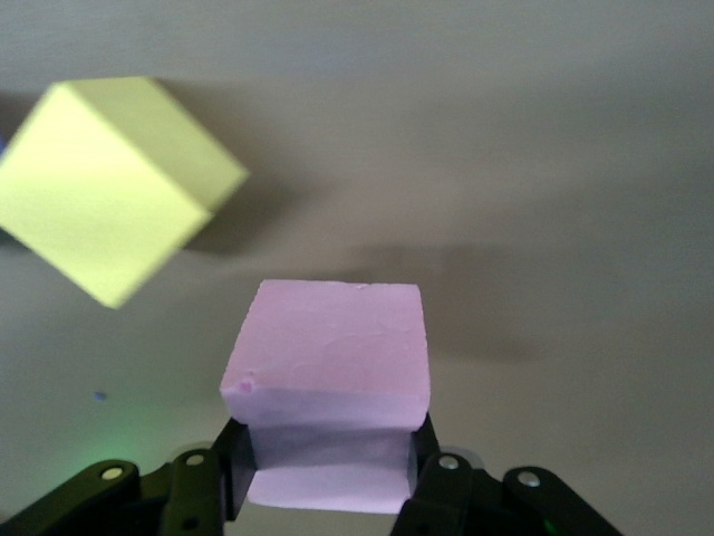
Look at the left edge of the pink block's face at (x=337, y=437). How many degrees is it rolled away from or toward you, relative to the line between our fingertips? 2° away from me
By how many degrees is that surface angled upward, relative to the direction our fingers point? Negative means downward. -26
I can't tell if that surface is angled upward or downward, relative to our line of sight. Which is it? downward
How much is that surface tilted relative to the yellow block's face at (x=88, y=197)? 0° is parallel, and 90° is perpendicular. 6°
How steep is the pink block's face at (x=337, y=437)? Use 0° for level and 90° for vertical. 5°
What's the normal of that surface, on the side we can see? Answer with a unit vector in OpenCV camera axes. (-0.04, 0.50, -0.86)
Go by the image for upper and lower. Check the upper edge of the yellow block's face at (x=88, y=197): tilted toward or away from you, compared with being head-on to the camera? toward me
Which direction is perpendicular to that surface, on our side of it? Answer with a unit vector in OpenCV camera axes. (0.01, 0.42, -0.91)
